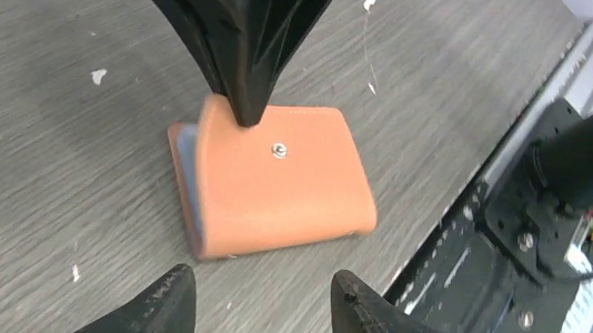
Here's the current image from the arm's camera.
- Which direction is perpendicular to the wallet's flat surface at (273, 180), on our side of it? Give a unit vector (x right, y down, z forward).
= x=0.49, y=-0.41, z=-0.76
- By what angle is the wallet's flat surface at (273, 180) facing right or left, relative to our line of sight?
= right by 30 degrees
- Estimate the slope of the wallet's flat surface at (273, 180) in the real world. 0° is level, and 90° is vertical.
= 3 degrees
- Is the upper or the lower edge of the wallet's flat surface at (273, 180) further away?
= upper
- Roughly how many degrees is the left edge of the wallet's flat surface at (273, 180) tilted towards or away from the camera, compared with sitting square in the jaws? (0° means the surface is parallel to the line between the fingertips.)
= towards by 27 degrees
